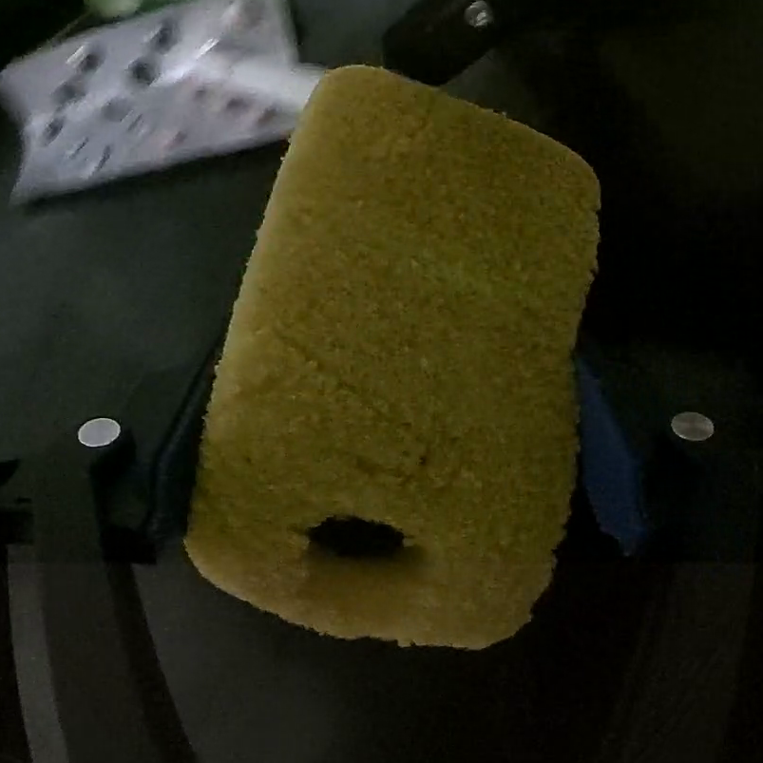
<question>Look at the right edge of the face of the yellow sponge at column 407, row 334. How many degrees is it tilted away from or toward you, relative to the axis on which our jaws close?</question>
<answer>14° away from me</answer>
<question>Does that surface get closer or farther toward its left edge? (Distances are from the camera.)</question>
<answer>closer</answer>
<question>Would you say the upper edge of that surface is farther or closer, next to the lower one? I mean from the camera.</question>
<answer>farther</answer>
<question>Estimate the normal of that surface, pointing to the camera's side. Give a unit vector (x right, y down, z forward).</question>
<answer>x=0.25, y=-0.15, z=-0.96</answer>
